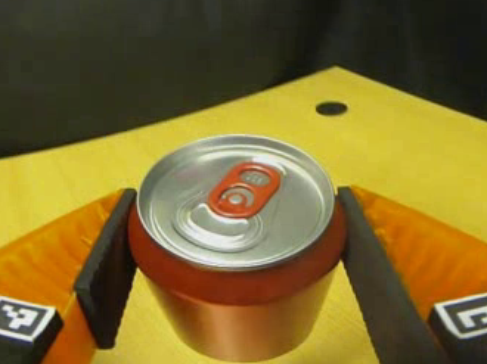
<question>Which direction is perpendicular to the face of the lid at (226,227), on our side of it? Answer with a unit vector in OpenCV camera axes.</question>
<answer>[-0.08, -0.47, -0.88]</answer>
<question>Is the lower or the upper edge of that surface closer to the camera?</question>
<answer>lower</answer>
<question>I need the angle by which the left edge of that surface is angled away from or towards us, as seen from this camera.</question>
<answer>7° away</answer>
